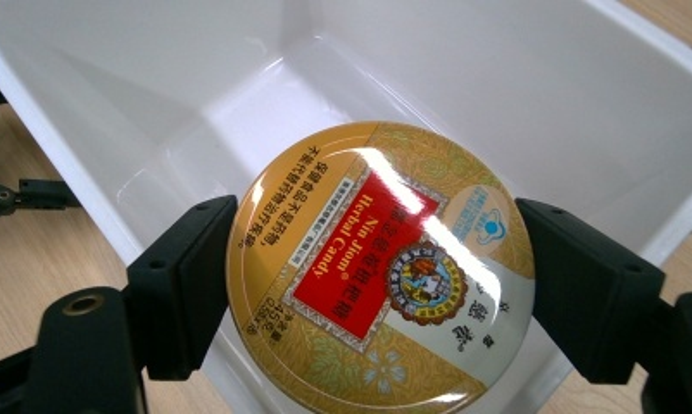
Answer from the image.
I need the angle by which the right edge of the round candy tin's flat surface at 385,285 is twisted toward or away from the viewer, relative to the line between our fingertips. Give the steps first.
Normal (right, down, forward): x=-0.01, y=-0.23, z=-0.97
Line between the fingertips: x=1.00, y=0.01, z=0.01
Result: toward the viewer by 1 degree
